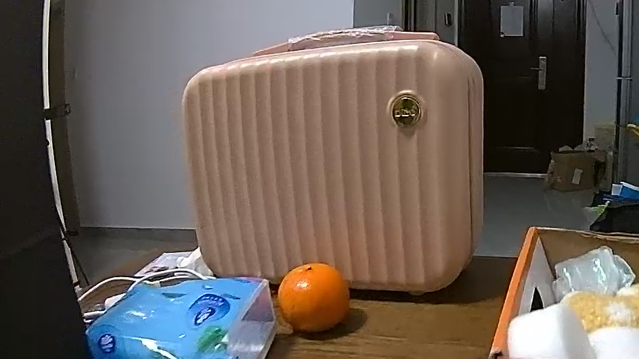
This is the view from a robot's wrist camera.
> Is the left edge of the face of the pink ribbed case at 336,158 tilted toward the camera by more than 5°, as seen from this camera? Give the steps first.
Normal (right, down, forward): (-0.43, 0.20, -0.88)
Result: nope
